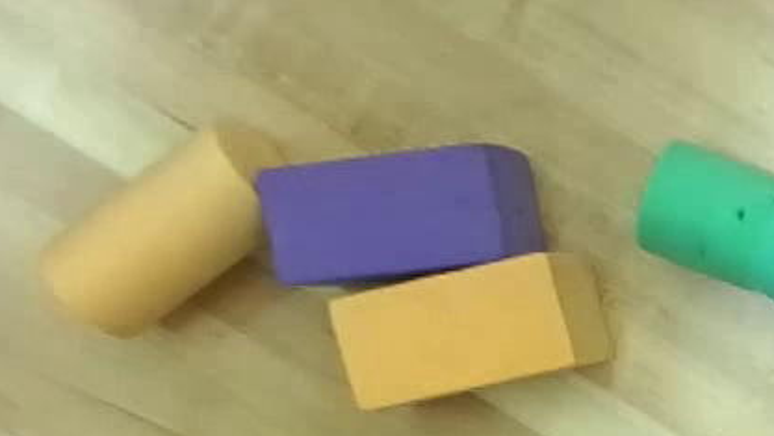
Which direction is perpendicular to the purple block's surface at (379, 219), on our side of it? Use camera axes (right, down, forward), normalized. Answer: [-0.41, -0.07, -0.91]
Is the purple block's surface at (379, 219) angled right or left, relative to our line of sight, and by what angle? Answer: 25° left
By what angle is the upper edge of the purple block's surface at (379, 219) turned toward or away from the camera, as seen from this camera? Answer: 4° away
